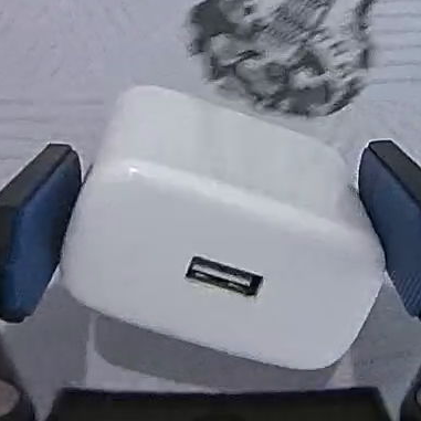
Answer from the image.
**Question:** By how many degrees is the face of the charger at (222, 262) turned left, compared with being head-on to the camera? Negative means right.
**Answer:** 4

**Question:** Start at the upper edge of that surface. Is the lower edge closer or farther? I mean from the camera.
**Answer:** Farther

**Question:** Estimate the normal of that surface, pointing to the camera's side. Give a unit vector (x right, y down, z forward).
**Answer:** [-0.07, 0.40, -0.91]

